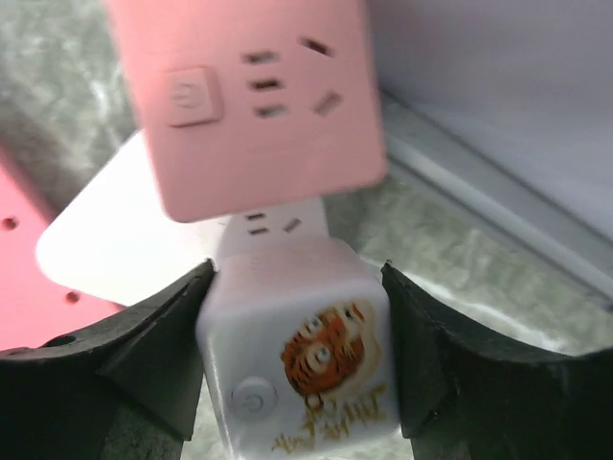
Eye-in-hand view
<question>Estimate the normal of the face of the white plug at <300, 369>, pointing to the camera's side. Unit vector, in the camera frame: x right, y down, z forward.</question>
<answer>[0.12, 0.09, -0.99]</answer>
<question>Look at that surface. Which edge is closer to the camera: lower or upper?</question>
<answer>The upper edge.</answer>
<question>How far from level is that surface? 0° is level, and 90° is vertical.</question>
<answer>14 deg.</answer>
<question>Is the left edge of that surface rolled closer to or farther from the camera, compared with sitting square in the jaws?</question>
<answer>Closer to the camera.</answer>
